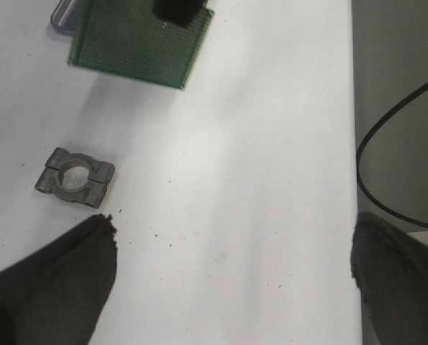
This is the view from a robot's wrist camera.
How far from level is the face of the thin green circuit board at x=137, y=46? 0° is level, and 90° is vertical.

64 degrees.

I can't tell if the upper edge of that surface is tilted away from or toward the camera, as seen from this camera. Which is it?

Toward.

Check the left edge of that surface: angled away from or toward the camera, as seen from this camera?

Toward.

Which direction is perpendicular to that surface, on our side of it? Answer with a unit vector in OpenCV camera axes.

x=0.47, y=0.52, z=-0.72

